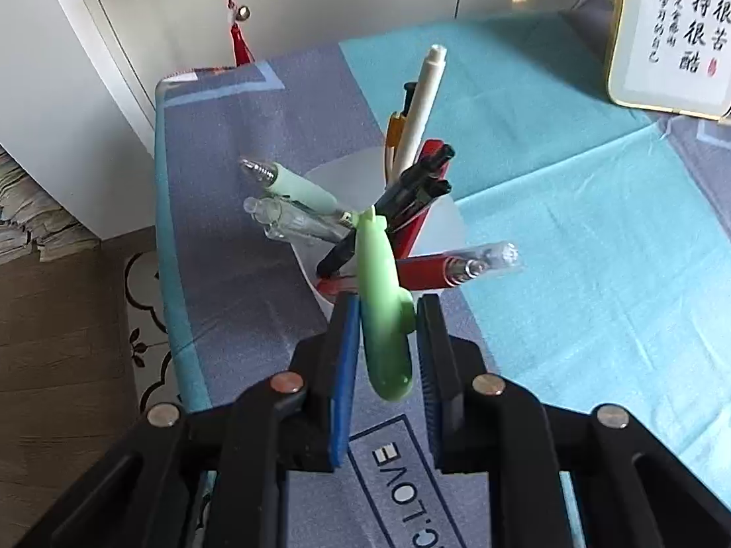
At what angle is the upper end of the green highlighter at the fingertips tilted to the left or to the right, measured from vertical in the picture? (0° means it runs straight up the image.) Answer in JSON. {"direction": "left", "degrees": 10}
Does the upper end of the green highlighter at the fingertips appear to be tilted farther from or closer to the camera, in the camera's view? farther
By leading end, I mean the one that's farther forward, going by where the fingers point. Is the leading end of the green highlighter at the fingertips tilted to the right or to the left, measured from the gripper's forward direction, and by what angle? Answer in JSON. {"direction": "left", "degrees": 11}
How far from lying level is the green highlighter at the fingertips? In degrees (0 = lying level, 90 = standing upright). 11°
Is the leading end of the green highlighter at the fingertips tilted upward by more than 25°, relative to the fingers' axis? yes
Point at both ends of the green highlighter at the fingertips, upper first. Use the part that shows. x=366, y=208 and x=399, y=400
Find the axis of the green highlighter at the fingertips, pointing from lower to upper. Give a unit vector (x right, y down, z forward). (-0.13, -0.86, 0.49)
